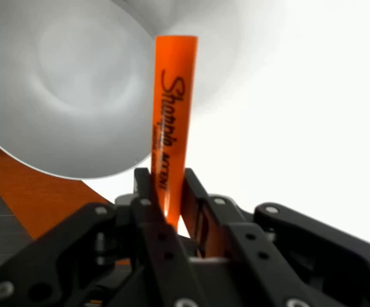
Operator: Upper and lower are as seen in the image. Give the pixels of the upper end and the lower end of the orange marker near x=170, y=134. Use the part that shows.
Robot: x=172, y=35 and x=167, y=229
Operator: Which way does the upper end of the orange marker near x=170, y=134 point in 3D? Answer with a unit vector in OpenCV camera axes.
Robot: [0.04, -0.92, -0.38]
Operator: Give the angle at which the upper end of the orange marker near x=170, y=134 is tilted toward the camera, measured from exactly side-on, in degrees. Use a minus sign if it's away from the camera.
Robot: 21
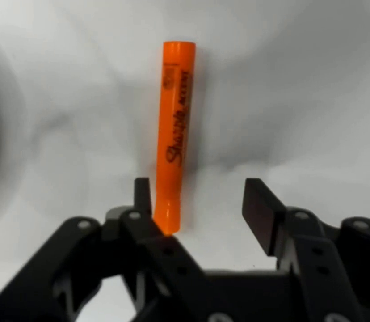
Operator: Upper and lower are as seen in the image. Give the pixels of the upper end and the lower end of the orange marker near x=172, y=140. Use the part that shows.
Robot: x=179, y=41 and x=165, y=235
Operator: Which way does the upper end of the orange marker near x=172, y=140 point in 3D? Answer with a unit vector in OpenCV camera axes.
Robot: [0.08, -0.97, -0.24]
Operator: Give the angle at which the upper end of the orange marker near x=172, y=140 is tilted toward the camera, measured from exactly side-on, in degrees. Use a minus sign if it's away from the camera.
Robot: 12
